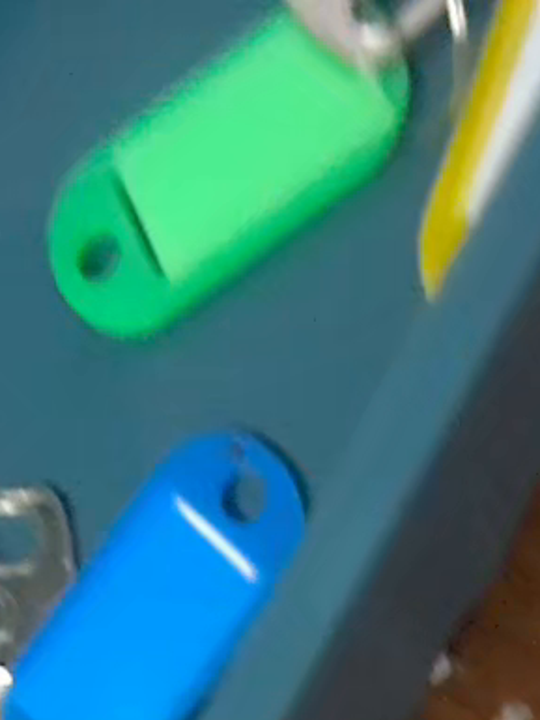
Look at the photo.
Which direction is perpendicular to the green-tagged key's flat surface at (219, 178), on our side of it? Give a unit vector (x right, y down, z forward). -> [-0.31, -0.34, -0.89]
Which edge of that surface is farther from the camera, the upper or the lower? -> the upper edge
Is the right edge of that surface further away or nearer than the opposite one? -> nearer
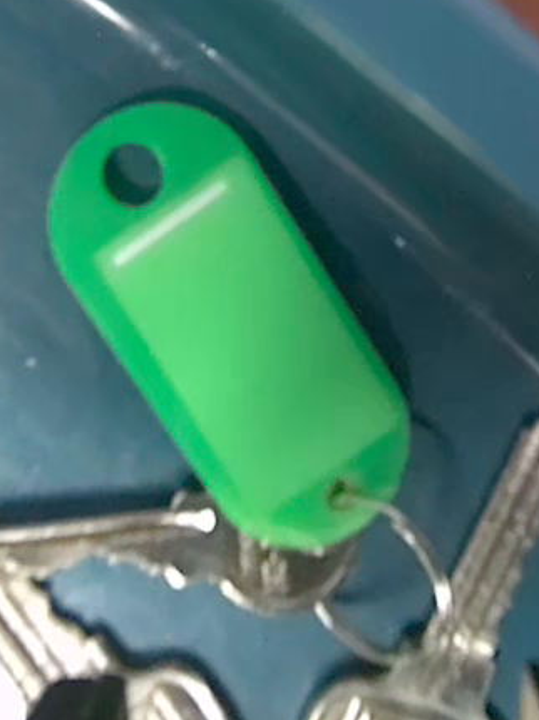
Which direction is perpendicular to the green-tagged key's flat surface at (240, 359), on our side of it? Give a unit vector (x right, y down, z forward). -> [0.13, 0.30, -0.94]
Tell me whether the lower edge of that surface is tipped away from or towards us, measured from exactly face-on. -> away from us
